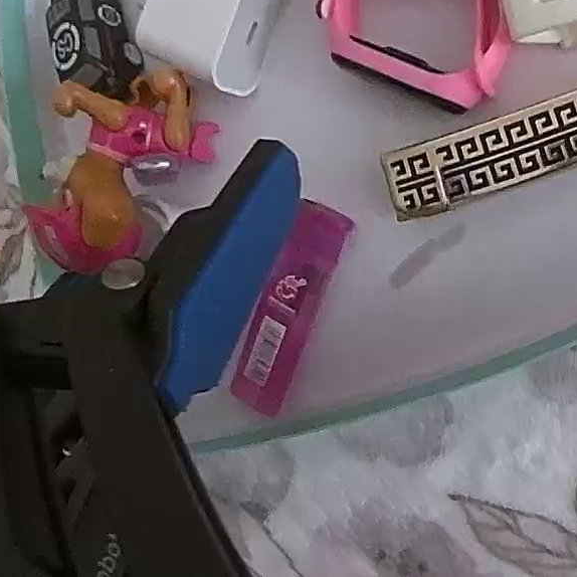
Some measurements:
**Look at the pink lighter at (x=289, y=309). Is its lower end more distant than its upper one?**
yes

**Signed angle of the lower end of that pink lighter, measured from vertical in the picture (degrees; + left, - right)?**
23

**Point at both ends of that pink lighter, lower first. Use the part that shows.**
(x=247, y=408) and (x=333, y=209)

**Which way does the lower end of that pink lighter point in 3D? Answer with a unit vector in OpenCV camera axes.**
x=-0.37, y=0.85, z=0.38

